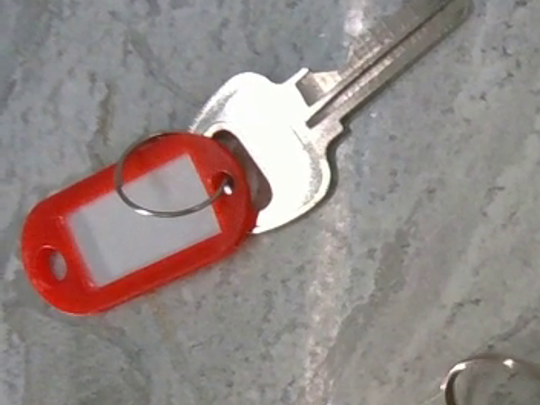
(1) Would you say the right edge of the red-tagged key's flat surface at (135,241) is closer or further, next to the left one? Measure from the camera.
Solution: Closer.
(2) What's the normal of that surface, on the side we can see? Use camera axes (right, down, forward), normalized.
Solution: (-0.53, 0.00, -0.85)
